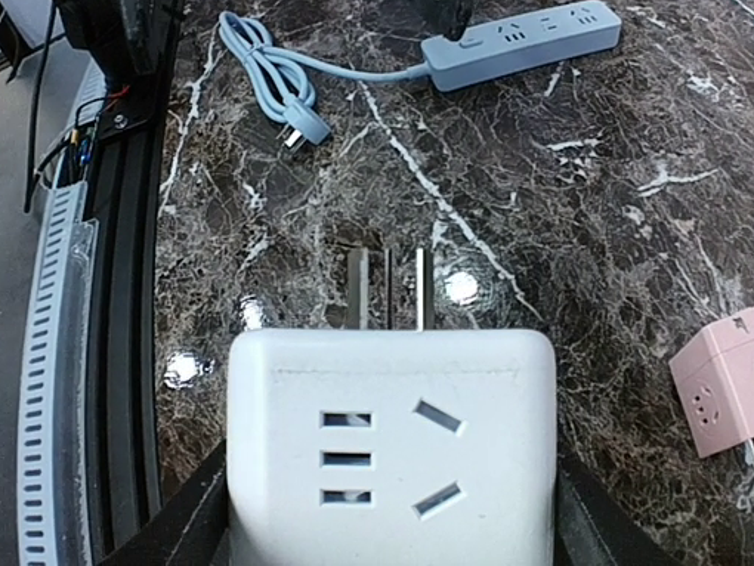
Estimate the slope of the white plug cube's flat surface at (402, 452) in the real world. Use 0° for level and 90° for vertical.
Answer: 21°
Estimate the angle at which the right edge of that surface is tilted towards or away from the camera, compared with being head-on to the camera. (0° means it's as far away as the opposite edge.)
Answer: away by 4°
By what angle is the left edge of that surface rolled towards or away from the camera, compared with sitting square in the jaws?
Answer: towards by 3°
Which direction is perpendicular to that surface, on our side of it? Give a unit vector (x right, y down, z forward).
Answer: [0.02, -0.17, -0.98]
